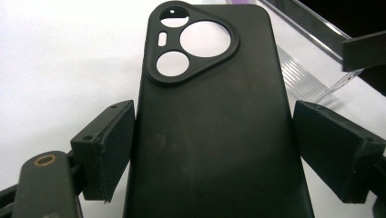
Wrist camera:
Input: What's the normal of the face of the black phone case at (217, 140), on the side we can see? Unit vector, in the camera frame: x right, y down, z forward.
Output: x=-0.04, y=-0.36, z=-0.93
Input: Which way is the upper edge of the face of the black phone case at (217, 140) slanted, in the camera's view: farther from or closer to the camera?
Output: Farther from the camera.
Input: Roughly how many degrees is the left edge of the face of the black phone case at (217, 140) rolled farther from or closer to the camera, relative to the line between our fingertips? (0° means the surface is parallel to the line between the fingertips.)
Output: Farther from the camera by 2°.
